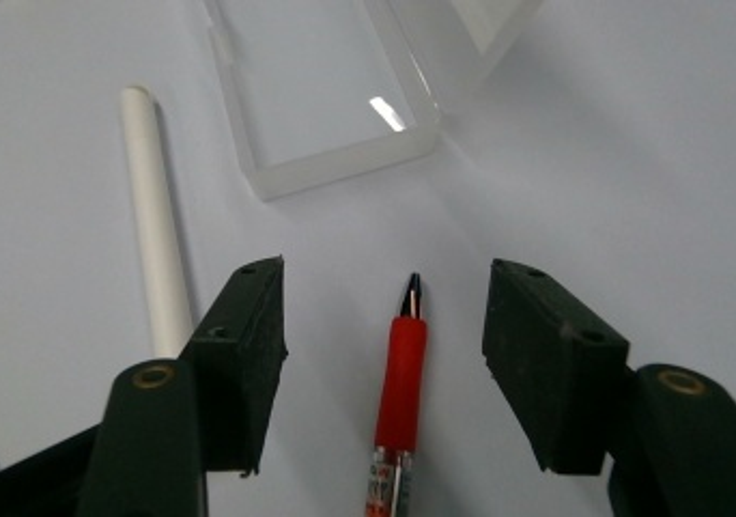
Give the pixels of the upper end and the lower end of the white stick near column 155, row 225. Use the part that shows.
column 132, row 87 and column 177, row 356
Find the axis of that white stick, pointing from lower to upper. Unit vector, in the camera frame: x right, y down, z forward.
[-0.30, -0.90, 0.31]
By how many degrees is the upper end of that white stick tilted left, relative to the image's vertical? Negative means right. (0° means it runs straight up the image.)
9
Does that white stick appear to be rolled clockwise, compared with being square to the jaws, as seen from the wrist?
No
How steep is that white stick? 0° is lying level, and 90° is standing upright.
3°
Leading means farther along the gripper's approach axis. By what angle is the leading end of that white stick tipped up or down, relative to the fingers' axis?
Up by 52°
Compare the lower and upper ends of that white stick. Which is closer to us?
The lower end
